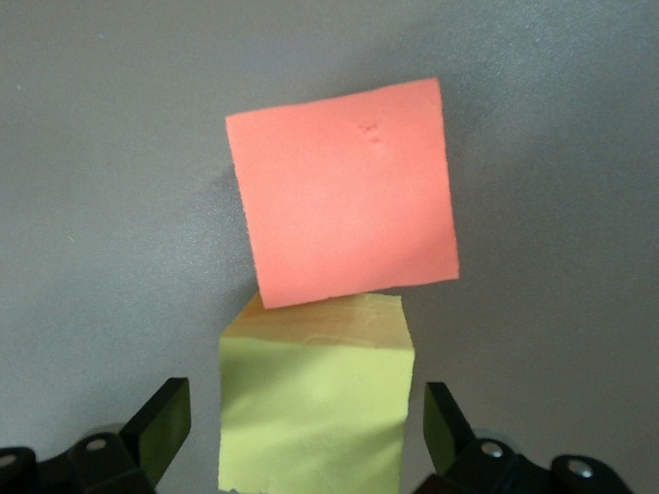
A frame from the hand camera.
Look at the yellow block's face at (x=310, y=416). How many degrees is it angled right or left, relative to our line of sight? Left by 8 deg
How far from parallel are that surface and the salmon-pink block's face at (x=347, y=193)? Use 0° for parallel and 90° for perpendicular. 1 deg
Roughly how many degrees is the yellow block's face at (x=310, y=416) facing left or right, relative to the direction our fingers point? Left by 4 deg
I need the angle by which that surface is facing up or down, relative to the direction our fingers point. Down by 6 deg
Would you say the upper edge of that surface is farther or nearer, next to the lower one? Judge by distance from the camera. Nearer
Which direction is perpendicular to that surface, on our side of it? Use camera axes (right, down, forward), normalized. [-0.07, 0.17, -0.98]
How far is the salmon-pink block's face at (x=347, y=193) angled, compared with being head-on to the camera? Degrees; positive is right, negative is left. -1
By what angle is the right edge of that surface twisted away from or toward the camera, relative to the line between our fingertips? Toward by 3 deg
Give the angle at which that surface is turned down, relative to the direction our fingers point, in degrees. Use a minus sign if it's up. 6
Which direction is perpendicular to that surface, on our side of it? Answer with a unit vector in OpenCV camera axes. [-0.06, 0.18, -0.98]
